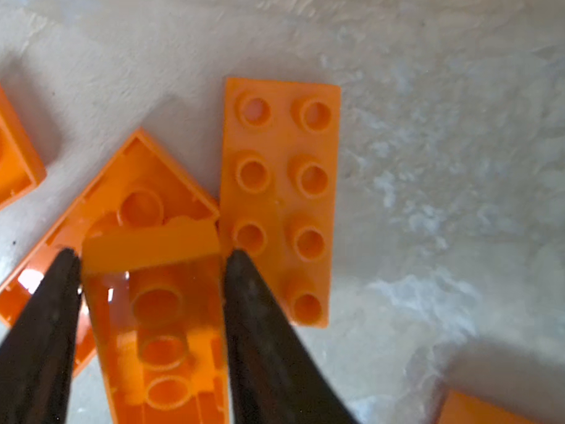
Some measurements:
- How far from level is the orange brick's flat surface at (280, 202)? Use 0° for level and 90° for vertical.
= 4°
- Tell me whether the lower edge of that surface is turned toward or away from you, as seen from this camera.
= away
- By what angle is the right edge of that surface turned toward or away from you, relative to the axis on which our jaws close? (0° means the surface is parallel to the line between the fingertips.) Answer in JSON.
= {"direction": "toward", "degrees": 2}
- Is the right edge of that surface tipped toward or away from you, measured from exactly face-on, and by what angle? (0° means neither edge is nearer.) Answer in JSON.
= {"direction": "away", "degrees": 15}
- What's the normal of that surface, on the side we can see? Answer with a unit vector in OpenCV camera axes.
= [0.26, 0.29, -0.92]
